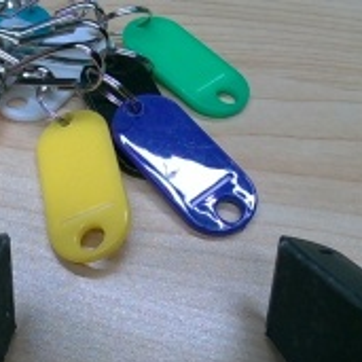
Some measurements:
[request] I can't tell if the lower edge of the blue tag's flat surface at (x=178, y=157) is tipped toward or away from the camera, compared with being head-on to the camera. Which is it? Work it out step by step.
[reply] Normal (right, down, forward): (0.18, -0.45, -0.87)
Result: toward the camera
